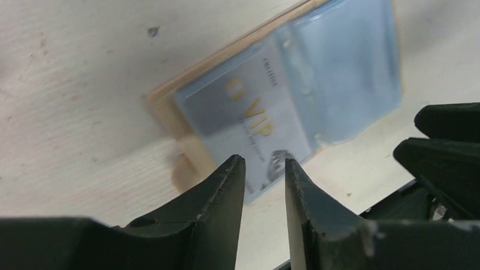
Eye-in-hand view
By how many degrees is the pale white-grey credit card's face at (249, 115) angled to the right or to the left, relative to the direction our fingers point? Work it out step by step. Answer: Normal (right, down, forward): (0.38, 0.44, -0.81)
Fingers: (0.08, -0.79, 0.61)
Result: 30° right
